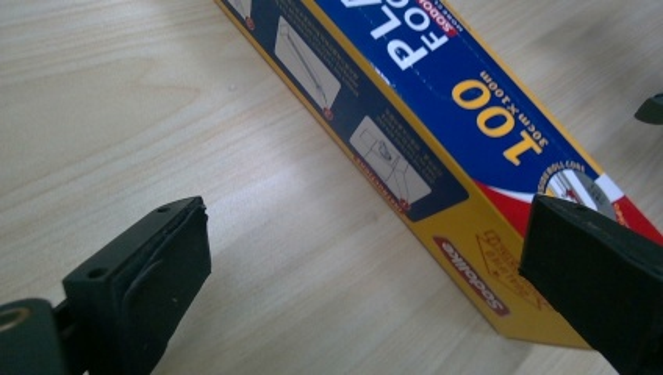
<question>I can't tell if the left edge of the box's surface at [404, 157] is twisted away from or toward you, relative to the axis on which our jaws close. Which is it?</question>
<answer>Away from me</answer>
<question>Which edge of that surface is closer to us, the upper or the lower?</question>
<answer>The upper edge</answer>
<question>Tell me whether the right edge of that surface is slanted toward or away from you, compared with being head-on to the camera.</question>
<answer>Toward me</answer>
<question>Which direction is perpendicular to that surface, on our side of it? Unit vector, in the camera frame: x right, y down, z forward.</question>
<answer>x=-0.71, y=0.56, z=-0.44</answer>
